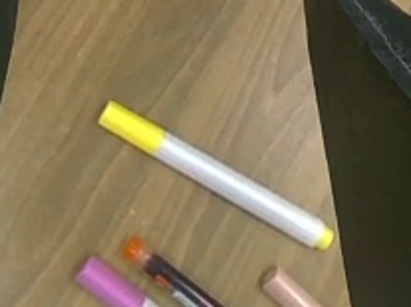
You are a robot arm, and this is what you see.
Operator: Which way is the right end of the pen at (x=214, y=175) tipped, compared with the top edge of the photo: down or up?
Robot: down
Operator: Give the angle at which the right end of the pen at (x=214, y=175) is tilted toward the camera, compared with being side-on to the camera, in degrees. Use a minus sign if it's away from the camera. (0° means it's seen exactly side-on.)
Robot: -11
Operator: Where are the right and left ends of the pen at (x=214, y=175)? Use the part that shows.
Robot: (x=331, y=243) and (x=104, y=111)
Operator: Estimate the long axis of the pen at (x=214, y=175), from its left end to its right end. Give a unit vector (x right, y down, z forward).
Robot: [0.86, 0.48, 0.16]
